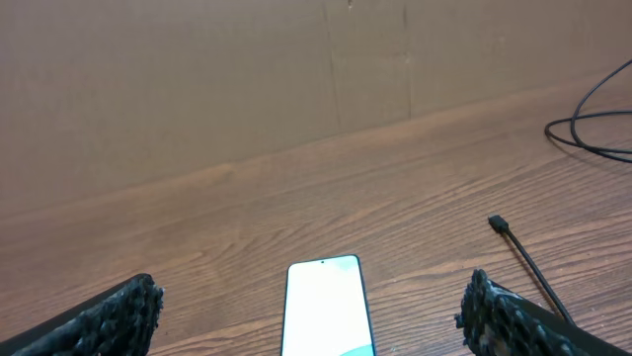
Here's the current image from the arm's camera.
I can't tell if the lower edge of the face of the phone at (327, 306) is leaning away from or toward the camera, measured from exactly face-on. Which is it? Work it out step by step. Normal (right, down, forward): [-0.19, -0.85, -0.49]
Result: toward
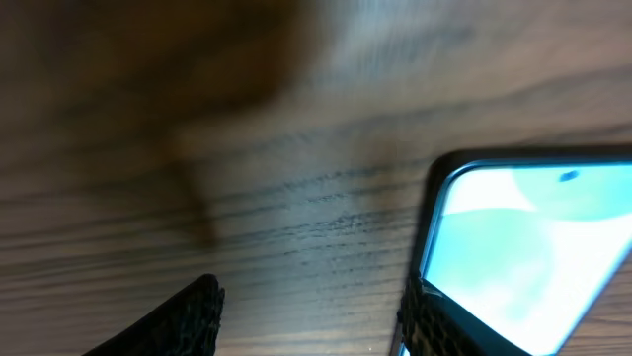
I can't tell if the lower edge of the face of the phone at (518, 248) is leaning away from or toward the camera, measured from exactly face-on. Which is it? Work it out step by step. Normal (right, down, forward): [0.07, 0.52, -0.85]
Result: away
